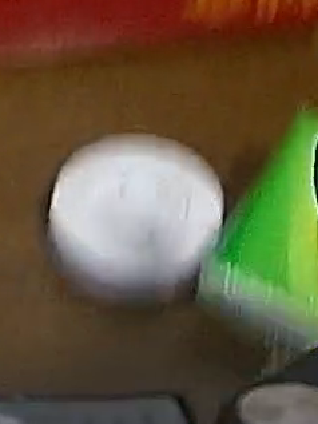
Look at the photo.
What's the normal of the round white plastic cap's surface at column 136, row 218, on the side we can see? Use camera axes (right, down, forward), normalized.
x=0.10, y=-0.65, z=-0.75
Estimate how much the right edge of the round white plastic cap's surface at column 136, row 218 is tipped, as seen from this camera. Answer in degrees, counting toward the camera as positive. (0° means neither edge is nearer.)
-7
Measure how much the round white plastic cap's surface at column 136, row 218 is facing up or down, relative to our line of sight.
up by 40 degrees
